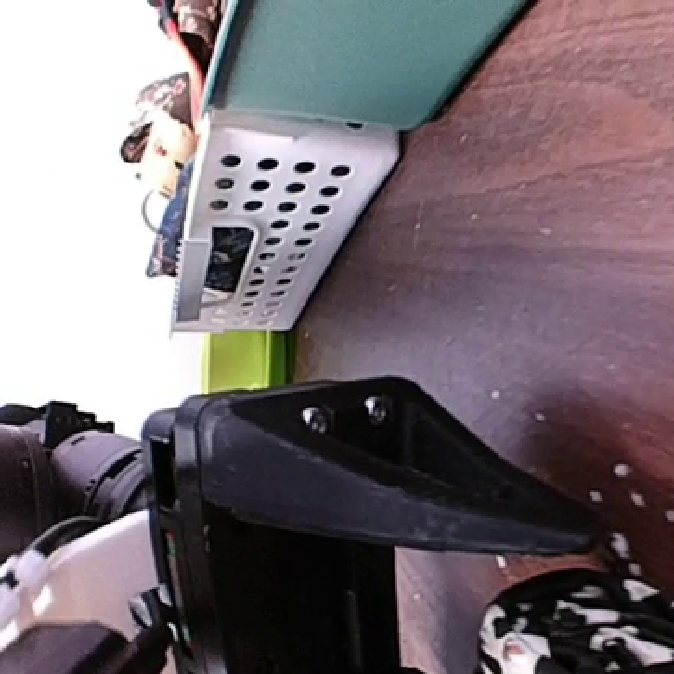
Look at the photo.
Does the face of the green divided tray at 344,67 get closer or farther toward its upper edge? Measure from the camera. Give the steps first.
Normal (right, down, forward): x=0.11, y=0.94, z=-0.32
Result: Closer

